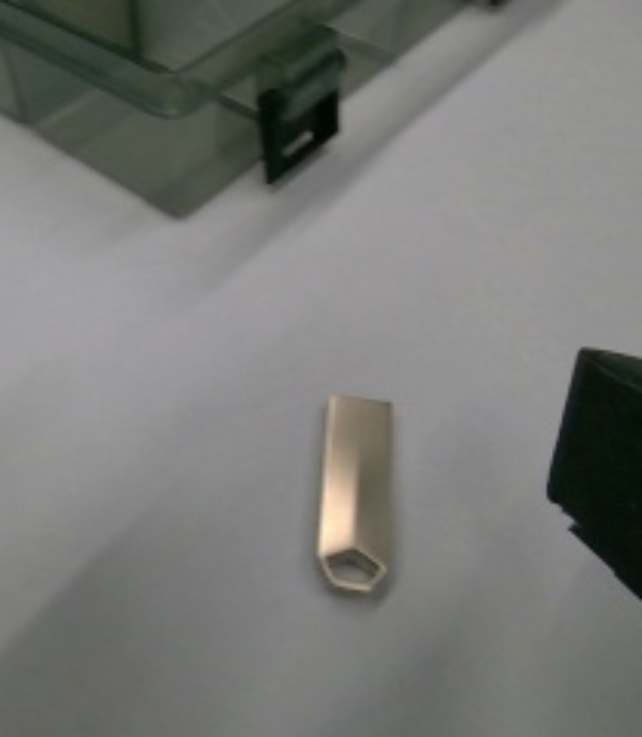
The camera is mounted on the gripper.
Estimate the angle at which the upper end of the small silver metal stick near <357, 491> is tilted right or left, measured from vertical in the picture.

Right by 4°

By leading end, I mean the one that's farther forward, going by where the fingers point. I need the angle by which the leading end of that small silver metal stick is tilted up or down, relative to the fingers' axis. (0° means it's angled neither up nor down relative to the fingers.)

Up by 33°

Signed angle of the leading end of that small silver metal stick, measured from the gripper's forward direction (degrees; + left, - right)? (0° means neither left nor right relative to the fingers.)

-14

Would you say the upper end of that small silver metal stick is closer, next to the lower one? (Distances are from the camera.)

No

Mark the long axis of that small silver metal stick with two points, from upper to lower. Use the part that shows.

<363, 396> and <350, 591>

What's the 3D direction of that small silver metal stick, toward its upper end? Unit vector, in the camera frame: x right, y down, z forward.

[0.09, -0.77, 0.63]

